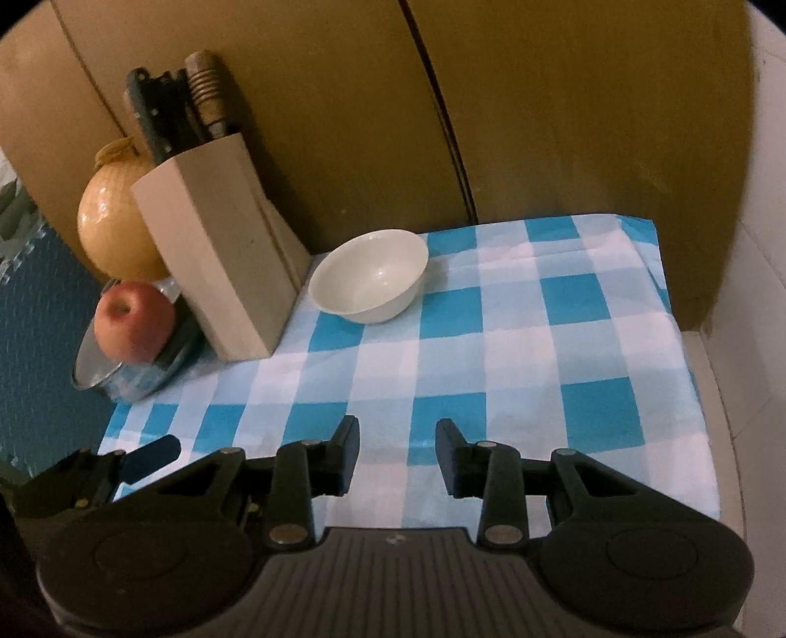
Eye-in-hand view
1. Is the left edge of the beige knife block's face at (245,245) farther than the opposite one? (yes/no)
No
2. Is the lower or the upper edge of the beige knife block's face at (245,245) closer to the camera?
Lower
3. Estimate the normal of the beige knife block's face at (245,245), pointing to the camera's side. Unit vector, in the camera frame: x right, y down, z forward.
(0.94, -0.12, -0.32)
